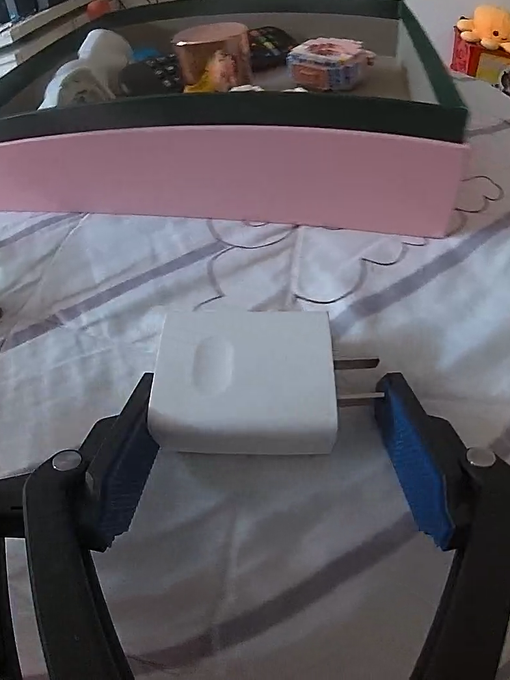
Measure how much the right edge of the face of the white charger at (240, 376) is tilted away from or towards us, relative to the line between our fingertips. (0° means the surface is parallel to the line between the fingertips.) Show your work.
Normal (right, down, forward): (-0.07, -0.52, -0.85)
Line between the fingertips: (1.00, 0.01, -0.03)
Result: Towards us by 3 deg.
